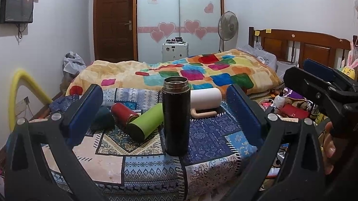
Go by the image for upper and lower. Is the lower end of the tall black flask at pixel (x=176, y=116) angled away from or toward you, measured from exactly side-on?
away
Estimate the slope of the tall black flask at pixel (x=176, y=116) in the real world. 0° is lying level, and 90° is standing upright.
89 deg
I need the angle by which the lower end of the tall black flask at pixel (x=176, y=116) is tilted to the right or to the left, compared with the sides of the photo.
0 deg
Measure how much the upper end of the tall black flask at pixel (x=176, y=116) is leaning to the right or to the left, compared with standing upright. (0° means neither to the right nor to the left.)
0 deg
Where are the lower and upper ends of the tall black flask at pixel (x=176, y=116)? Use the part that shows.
(x=175, y=156) and (x=176, y=76)
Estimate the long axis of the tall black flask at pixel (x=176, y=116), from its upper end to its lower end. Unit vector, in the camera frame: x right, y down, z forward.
[0.00, 0.92, 0.40]
